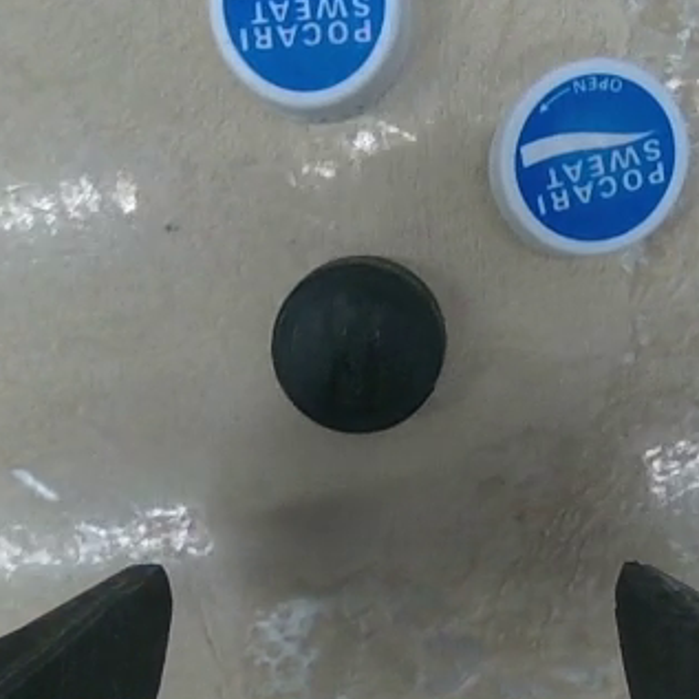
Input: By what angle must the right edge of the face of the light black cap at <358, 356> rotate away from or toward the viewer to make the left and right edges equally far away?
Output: turn it away from the viewer by 7 degrees
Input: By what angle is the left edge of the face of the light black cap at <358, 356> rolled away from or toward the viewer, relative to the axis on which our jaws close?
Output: away by 4 degrees
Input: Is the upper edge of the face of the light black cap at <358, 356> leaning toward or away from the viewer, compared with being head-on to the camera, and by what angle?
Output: toward by 4 degrees
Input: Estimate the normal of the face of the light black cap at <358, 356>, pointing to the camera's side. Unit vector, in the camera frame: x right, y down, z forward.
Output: [-0.13, 0.07, -0.99]
